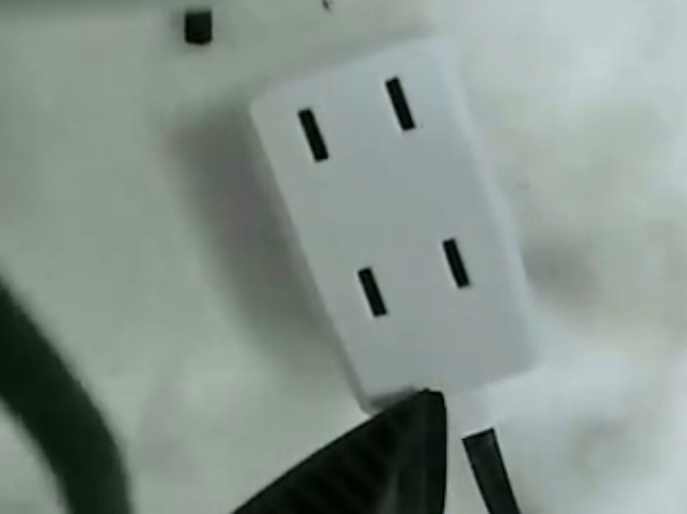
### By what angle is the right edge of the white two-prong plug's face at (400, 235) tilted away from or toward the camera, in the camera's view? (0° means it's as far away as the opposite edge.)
5 degrees toward

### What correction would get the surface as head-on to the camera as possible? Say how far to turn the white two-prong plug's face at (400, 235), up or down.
turn it 5 degrees up

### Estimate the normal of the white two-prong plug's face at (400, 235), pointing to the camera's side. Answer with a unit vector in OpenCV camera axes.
x=-0.15, y=0.11, z=-0.98

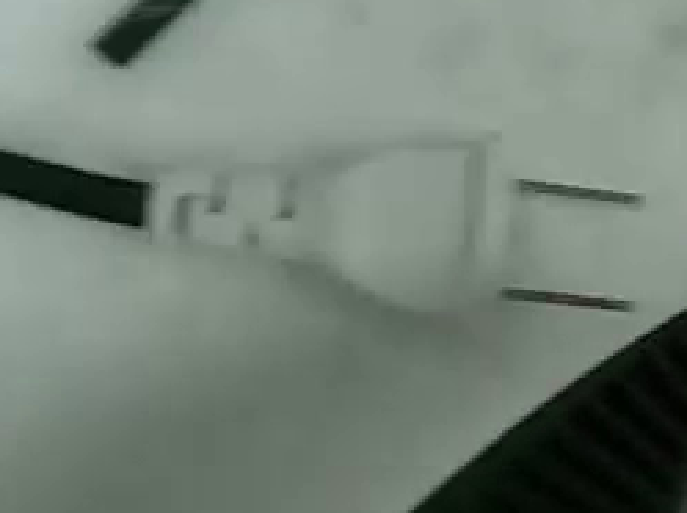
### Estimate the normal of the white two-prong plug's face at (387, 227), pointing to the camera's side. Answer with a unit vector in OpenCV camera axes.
x=-0.14, y=-0.12, z=-0.98

